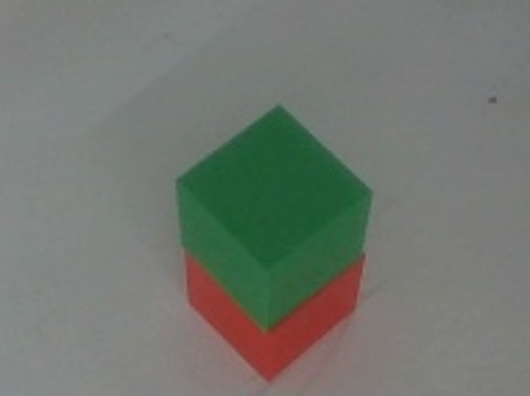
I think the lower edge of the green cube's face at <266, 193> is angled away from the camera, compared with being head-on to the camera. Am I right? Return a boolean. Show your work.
Normal (right, down, forward): (-0.03, -0.42, -0.91)
Result: false
